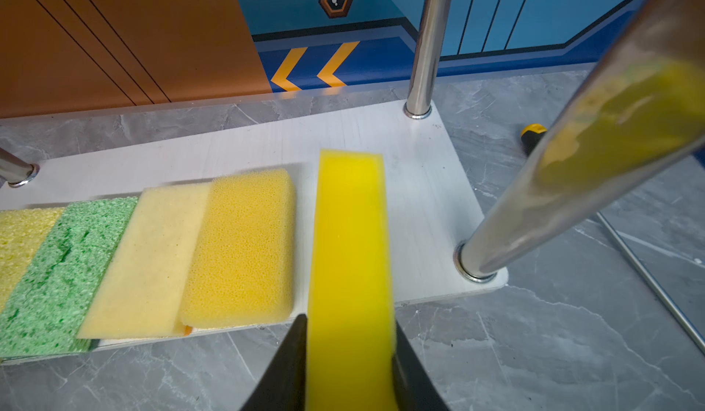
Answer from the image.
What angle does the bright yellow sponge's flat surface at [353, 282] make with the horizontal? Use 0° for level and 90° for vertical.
8 deg.

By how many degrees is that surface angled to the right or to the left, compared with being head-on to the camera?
2 deg right.

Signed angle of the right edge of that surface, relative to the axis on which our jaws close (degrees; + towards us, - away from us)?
0

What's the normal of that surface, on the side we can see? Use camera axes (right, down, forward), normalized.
x=0.03, y=-0.40, z=-0.92

